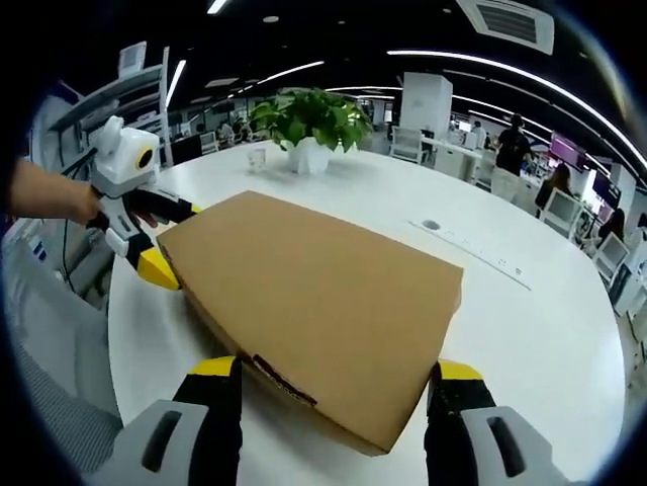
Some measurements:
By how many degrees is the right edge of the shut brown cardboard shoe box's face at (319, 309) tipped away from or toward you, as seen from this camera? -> 2 degrees toward me
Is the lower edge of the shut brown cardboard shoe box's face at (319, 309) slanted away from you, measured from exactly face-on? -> no
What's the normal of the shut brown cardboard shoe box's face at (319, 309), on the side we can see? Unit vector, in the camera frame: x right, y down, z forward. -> (-0.01, -0.83, -0.56)
